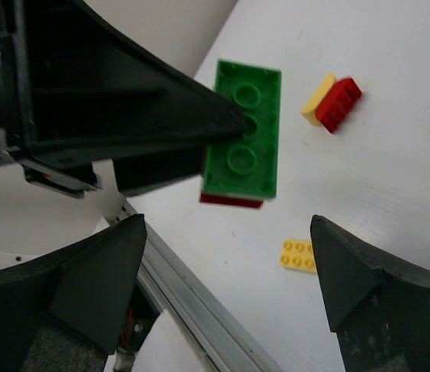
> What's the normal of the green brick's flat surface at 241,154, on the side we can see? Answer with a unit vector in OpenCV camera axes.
[0.03, -0.21, -0.98]
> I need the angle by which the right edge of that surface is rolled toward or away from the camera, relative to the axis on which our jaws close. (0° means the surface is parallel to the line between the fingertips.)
away by 7°
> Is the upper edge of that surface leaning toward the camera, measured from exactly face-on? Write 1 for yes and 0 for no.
0
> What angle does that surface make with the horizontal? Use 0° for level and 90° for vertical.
51°
